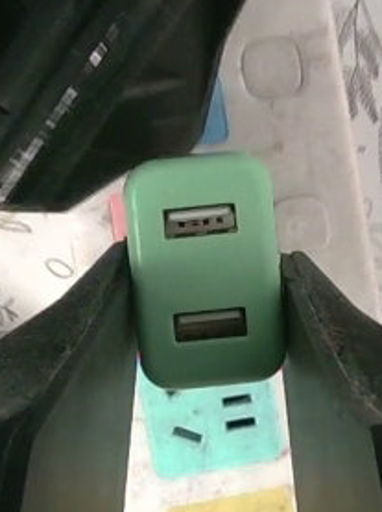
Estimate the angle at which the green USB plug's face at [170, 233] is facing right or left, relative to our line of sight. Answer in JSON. {"direction": "left", "degrees": 6}
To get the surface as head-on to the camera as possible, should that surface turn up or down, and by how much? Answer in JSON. {"turn": "up", "degrees": 4}
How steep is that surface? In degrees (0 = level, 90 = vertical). 4°
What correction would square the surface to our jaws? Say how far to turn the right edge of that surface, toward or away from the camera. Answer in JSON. {"turn": "away", "degrees": 2}
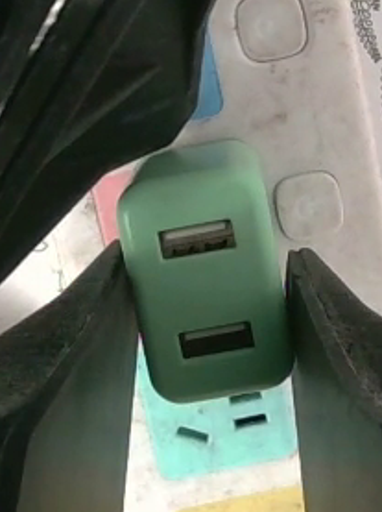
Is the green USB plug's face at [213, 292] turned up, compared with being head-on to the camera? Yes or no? no
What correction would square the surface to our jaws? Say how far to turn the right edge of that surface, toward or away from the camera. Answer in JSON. {"turn": "toward", "degrees": 2}
